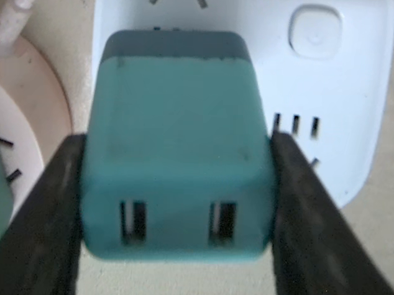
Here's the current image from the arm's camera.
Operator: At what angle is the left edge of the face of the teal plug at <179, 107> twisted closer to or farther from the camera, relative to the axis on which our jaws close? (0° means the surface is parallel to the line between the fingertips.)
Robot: Closer to the camera by 1°
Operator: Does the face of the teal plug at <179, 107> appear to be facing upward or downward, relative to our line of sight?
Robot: Upward
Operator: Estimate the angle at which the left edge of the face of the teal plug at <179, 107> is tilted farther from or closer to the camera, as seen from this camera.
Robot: Closer to the camera by 2°
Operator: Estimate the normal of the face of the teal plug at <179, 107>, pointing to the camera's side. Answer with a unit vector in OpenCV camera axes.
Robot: (0.05, -0.64, -0.77)
